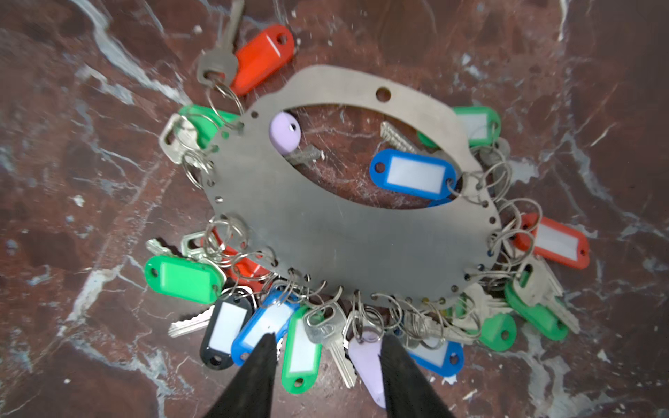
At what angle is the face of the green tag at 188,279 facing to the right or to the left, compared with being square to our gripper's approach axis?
Left by 8 degrees
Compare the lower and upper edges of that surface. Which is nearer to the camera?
Upper
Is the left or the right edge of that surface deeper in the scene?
Left
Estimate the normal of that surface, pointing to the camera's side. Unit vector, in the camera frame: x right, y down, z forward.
(-0.08, 0.09, -0.99)
